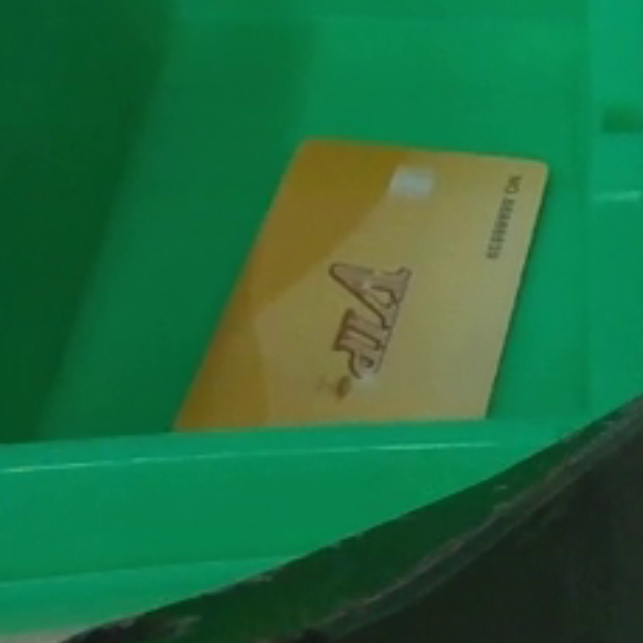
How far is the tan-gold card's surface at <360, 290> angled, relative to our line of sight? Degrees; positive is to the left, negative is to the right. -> 12
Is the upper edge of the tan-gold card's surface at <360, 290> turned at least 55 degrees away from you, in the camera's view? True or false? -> false
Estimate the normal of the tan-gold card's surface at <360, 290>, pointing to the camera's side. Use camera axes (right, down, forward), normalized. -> [-0.19, -0.59, -0.78]
